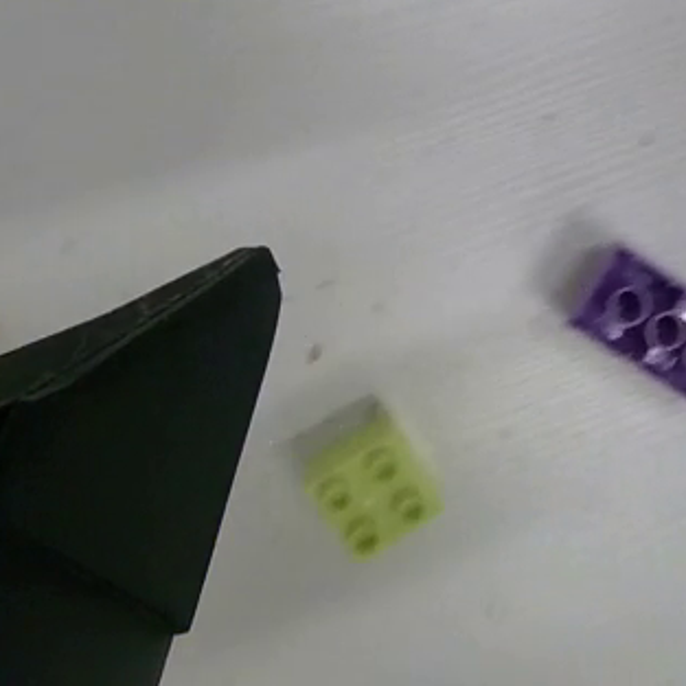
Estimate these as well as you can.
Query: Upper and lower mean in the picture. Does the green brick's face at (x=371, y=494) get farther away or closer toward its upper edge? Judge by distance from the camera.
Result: closer
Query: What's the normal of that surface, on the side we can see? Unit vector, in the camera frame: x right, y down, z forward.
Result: (0.00, 0.30, -0.95)
